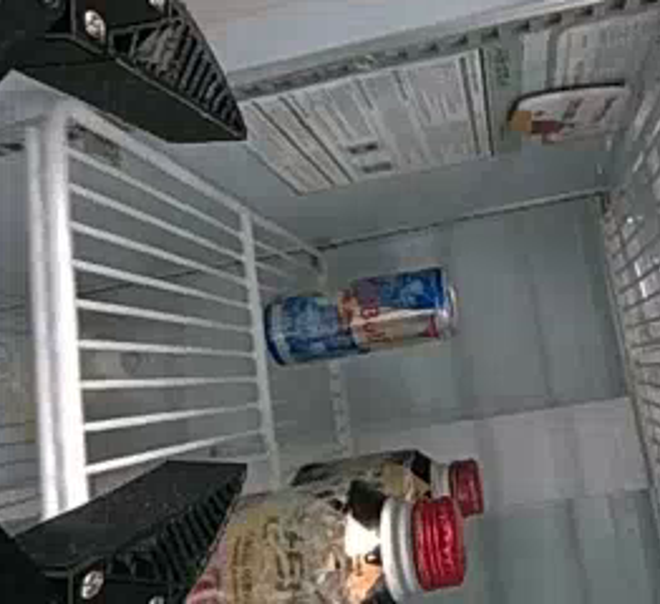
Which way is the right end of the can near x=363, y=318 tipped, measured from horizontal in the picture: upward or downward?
upward
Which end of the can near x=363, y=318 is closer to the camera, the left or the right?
the right end
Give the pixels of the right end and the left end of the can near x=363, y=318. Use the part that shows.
x=454, y=297 and x=268, y=341
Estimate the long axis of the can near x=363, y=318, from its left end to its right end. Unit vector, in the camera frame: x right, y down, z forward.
x=0.92, y=-0.23, z=-0.31
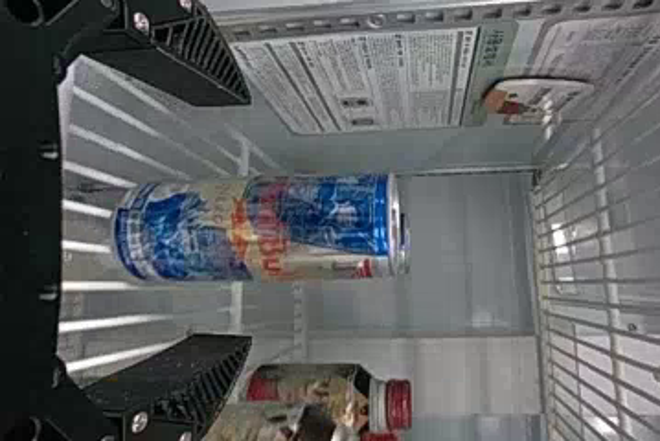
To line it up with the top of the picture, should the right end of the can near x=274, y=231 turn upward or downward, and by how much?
0°
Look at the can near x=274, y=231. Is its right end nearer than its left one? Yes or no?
yes
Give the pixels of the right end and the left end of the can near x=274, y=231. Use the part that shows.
x=407, y=230 and x=113, y=231
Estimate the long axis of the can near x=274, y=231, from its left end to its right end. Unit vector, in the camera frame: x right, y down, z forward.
x=0.97, y=-0.01, z=-0.23
